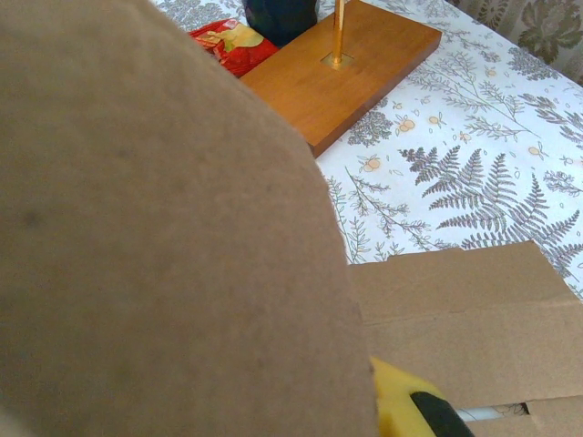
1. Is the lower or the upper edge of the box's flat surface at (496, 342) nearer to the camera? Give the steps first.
Normal (right, down, forward): (-0.16, -0.42, -0.89)
Result: The lower edge
